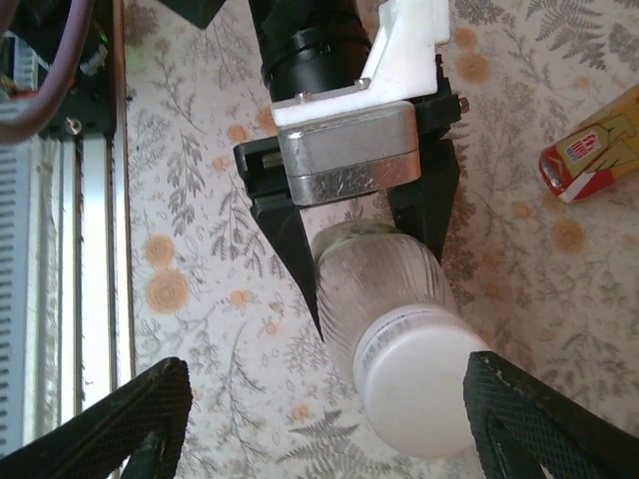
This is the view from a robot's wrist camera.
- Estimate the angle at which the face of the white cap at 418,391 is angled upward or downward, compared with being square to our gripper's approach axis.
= Upward by 18°
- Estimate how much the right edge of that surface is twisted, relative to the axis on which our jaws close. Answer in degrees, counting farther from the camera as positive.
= 4
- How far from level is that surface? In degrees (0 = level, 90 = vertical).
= 23°
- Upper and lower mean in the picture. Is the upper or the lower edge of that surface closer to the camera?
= The upper edge
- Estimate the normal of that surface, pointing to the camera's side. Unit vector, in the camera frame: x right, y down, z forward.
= (0.05, 0.15, -0.99)
